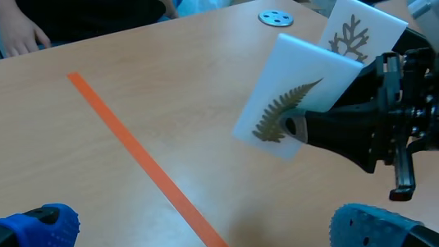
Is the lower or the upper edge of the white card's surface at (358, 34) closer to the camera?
The upper edge.
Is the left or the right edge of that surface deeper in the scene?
The left edge.
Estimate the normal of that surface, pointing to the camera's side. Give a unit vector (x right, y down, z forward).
x=-0.66, y=0.39, z=-0.64
